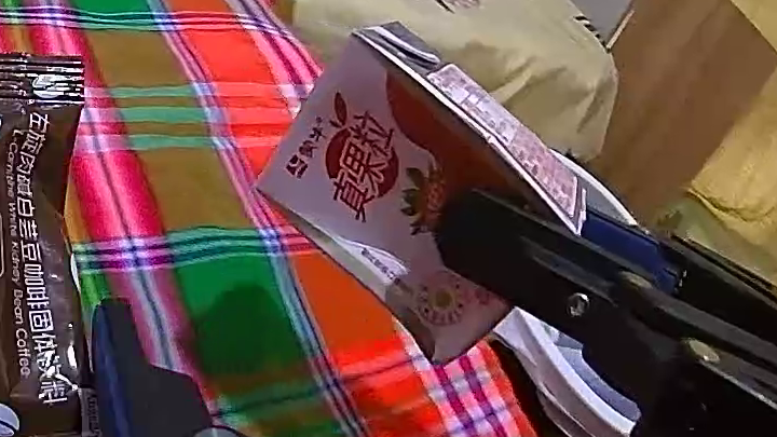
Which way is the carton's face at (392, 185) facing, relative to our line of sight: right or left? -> left
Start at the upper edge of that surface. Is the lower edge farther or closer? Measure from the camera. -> farther
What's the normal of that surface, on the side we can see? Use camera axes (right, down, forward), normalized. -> [-0.26, 0.31, -0.91]
